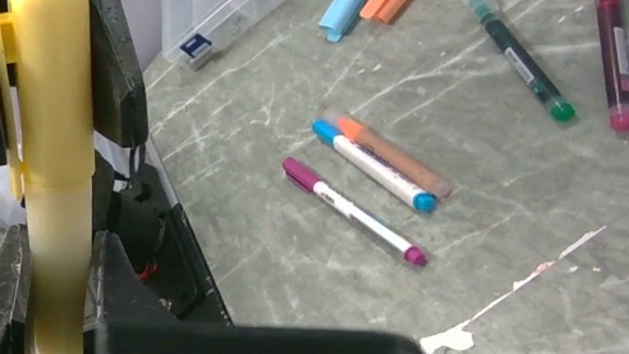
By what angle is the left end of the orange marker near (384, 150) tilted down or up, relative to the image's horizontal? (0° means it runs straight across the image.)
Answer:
up by 34°
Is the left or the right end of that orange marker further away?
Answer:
the left end
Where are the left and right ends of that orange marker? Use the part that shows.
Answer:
(325, 110) and (449, 194)
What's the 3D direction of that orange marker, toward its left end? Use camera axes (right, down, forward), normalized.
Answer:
x=-0.54, y=-0.49, z=0.69
